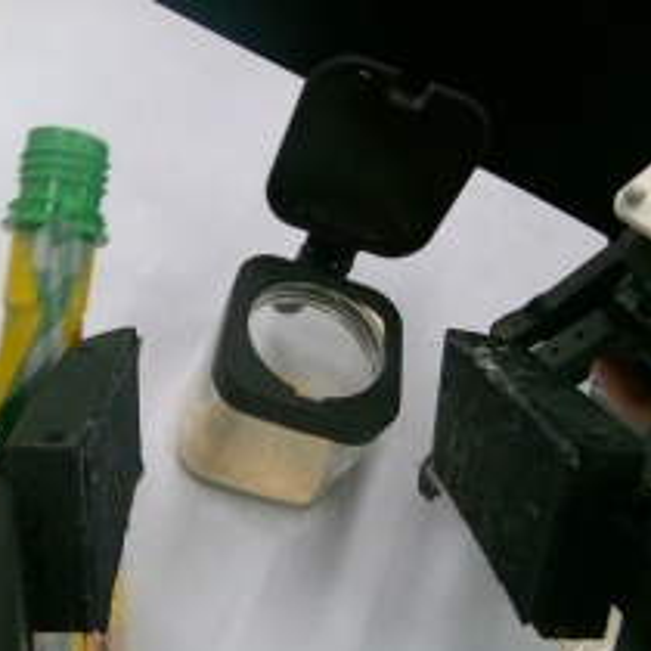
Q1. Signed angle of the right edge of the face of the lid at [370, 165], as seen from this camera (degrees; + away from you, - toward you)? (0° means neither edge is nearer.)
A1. 0

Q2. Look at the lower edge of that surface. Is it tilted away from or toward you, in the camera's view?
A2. Away.

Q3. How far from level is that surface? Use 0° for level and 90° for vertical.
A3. 83°.

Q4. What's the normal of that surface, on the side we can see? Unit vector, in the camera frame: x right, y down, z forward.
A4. x=-0.06, y=0.66, z=-0.75

